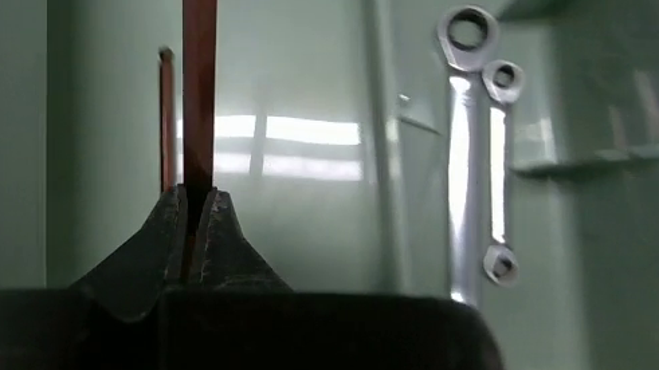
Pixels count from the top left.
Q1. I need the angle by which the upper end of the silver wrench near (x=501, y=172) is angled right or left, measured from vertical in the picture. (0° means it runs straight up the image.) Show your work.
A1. Ends: upper (x=502, y=60); lower (x=498, y=285)
Result: 1° right.

